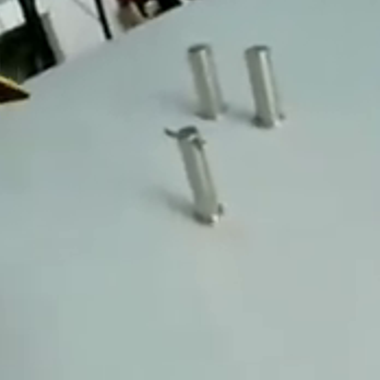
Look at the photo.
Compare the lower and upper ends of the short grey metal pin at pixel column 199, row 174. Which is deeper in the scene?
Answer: Lower
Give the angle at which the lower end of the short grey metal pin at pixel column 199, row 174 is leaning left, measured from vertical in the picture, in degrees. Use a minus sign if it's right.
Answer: -15
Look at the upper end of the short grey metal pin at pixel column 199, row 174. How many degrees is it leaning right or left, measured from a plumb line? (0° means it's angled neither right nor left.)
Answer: 0 deg
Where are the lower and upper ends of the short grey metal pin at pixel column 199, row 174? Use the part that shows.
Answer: column 212, row 224 and column 185, row 124
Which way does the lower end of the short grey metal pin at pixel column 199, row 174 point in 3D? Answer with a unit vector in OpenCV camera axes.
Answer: [0.22, 0.79, 0.57]
